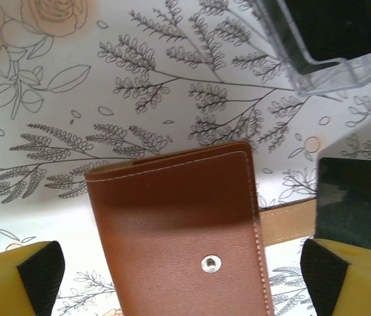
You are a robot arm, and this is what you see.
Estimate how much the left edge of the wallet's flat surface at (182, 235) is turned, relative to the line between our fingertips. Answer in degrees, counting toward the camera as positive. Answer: 6
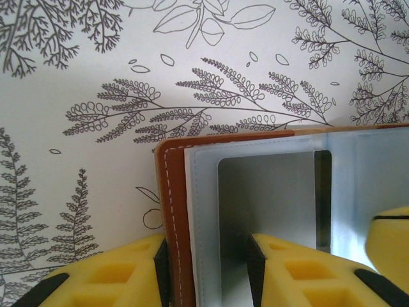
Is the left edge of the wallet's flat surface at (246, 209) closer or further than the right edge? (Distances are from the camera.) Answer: Closer.
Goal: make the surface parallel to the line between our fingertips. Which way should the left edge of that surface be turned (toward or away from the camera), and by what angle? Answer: Turn it away from the camera by 22 degrees.
